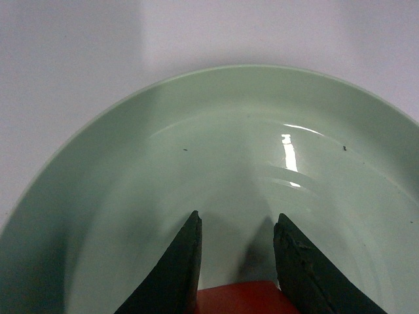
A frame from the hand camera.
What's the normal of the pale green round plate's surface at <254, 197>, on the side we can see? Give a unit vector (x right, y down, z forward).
x=0.05, y=-0.16, z=-0.99
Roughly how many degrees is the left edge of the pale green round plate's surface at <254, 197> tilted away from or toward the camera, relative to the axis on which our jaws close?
4° toward
